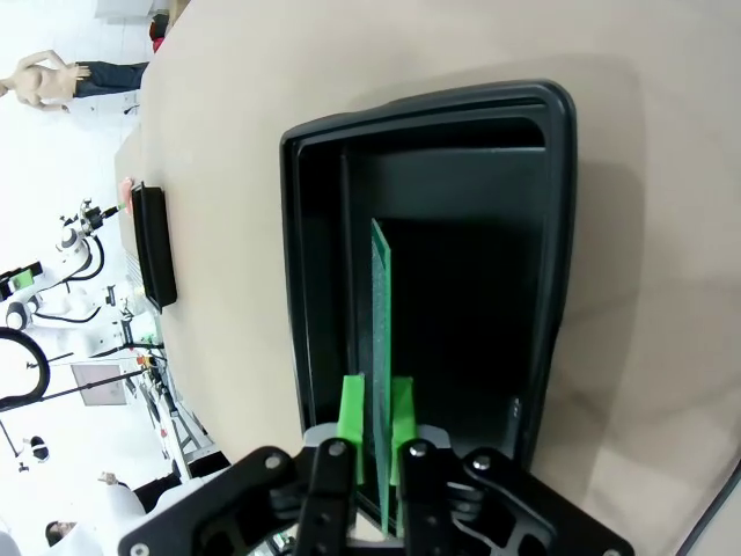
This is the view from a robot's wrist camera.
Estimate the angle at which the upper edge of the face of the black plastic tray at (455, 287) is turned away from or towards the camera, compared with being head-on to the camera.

13 deg towards the camera

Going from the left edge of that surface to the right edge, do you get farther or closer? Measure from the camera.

closer

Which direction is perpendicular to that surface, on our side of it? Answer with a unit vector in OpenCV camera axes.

[-0.76, 0.17, -0.63]

